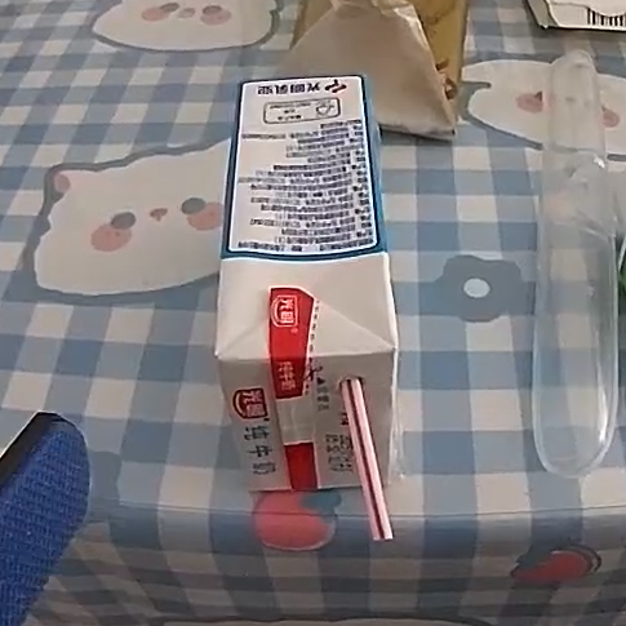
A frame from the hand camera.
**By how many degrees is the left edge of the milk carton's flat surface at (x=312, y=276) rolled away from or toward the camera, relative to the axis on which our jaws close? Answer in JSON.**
{"direction": "toward", "degrees": 1}

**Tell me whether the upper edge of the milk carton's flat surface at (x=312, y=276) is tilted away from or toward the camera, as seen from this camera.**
away

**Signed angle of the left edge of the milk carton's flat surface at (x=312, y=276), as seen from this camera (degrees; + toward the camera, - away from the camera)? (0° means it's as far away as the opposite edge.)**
-3

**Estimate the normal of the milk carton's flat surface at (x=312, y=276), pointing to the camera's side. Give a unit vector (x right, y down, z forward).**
x=-0.05, y=-0.64, z=-0.77

